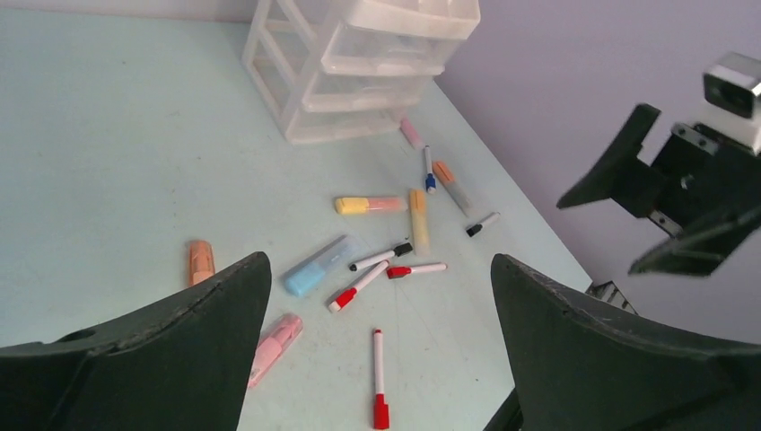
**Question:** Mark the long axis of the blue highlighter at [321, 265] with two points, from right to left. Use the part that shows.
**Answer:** [353, 240] and [287, 290]

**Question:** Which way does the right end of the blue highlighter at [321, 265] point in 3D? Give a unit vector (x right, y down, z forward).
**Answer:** (0.53, -0.39, 0.75)

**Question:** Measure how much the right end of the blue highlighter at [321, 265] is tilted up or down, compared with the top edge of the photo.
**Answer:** 37° up.

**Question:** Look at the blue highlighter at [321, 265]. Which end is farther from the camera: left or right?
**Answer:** The right end.

